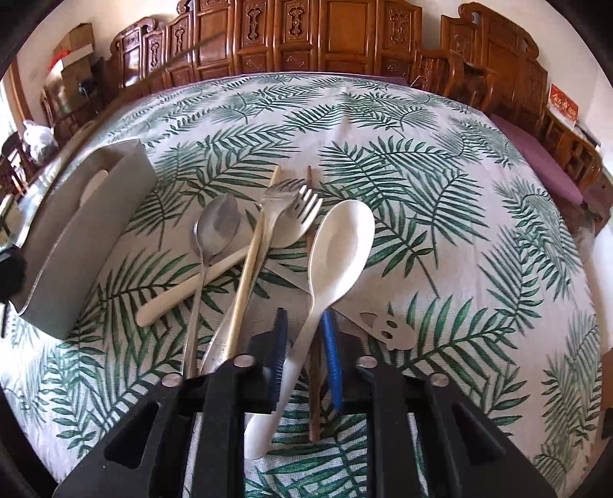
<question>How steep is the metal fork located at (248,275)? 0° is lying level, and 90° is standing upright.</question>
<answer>6 degrees.</answer>
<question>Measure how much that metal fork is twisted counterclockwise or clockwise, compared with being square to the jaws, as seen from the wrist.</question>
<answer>Clockwise by 18 degrees.</answer>
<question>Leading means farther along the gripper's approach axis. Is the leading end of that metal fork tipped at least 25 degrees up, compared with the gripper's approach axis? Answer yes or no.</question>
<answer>Yes.</answer>
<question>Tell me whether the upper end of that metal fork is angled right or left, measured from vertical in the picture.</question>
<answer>Right.</answer>
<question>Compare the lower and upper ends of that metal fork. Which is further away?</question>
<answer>Upper.</answer>
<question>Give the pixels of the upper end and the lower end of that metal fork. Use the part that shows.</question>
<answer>(288,172) and (215,379)</answer>
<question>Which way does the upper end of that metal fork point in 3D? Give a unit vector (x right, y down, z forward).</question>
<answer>x=0.23, y=-0.85, z=0.47</answer>
